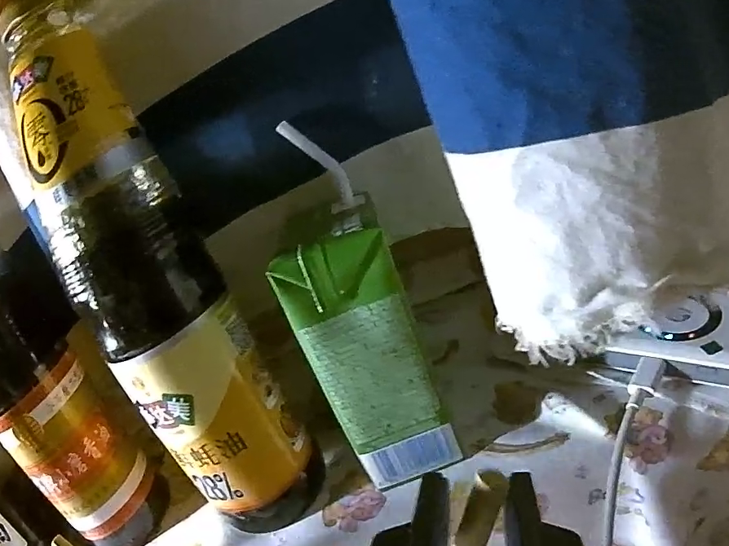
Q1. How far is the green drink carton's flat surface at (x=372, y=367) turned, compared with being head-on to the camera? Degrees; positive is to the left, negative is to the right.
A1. -6

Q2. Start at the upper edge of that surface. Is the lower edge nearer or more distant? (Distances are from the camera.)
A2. More distant.

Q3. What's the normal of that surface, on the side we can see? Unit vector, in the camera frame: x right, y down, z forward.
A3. [0.06, 0.34, -0.94]

